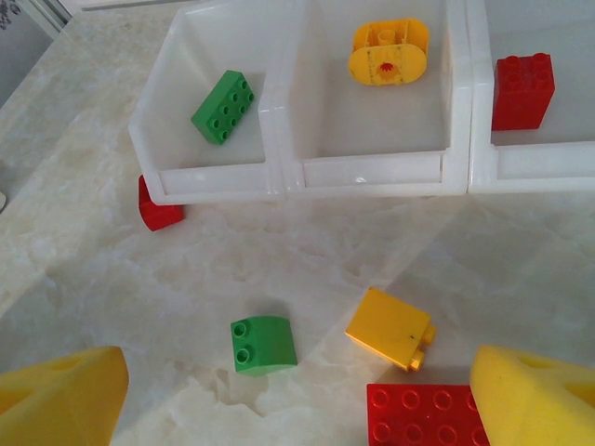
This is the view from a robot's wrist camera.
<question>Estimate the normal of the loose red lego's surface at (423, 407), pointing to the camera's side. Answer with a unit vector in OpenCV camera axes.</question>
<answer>x=-0.31, y=-0.50, z=-0.81</answer>
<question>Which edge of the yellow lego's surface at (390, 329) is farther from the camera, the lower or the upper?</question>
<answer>Upper</answer>
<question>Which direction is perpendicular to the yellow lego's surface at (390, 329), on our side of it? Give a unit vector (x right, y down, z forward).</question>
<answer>x=-0.29, y=-0.46, z=-0.84</answer>
